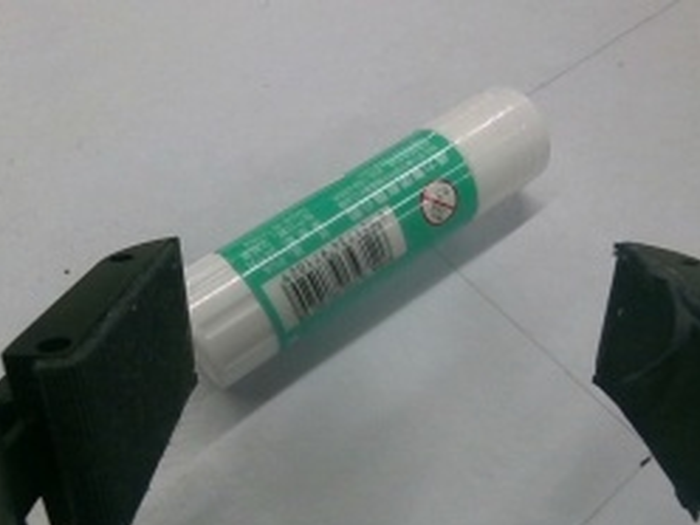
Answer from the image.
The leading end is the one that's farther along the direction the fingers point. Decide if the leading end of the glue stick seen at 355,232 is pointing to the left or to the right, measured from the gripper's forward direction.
Right.
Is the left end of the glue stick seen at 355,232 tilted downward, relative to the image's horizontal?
Yep.
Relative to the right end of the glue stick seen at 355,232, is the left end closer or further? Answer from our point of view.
Closer.
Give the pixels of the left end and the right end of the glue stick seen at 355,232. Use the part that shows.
182,343 and 539,115
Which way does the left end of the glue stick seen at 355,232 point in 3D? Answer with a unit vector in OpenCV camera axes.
(-0.78, 0.51, -0.35)
